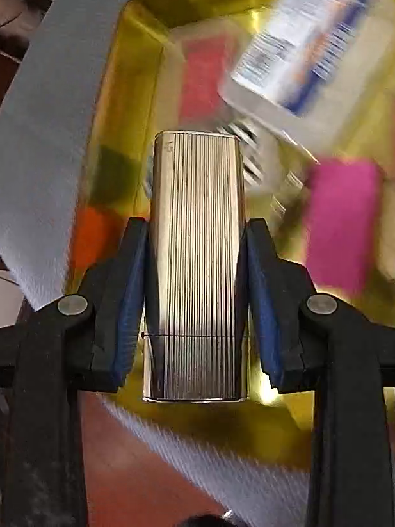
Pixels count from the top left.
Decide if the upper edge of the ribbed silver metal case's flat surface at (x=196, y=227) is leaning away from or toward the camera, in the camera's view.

away

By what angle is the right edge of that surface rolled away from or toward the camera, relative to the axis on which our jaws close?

away by 4°

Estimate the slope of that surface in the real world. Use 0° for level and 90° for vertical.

40°

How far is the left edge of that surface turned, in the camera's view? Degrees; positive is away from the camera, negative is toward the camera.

-4

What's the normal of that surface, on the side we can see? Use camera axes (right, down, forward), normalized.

[0.07, -0.17, -0.98]

